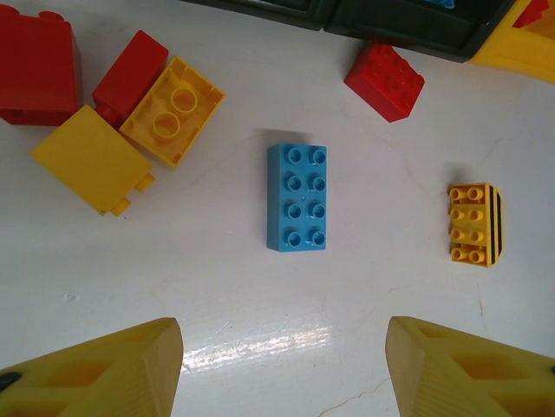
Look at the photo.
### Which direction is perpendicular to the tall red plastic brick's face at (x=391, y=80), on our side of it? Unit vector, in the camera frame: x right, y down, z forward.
[0.37, 0.04, -0.93]

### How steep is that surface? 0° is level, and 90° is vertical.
2°.

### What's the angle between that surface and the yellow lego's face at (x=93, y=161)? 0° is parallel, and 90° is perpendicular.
2°.

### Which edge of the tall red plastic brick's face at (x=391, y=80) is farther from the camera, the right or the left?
Right.

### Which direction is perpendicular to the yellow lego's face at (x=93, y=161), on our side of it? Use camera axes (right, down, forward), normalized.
[0.39, 0.02, -0.92]

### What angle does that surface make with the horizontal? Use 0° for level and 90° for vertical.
0°.

